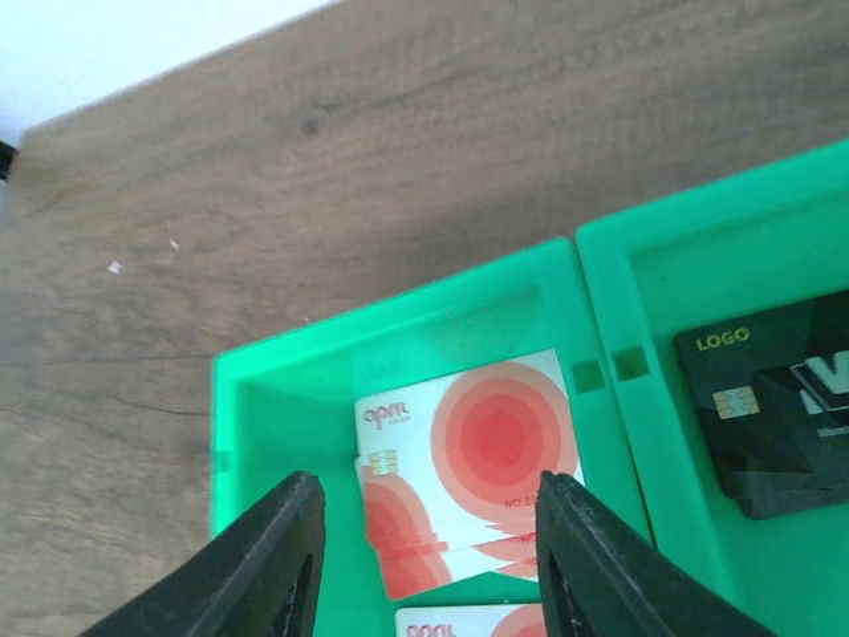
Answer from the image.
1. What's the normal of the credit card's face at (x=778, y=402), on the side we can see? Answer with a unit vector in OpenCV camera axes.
[-0.45, -0.25, -0.86]
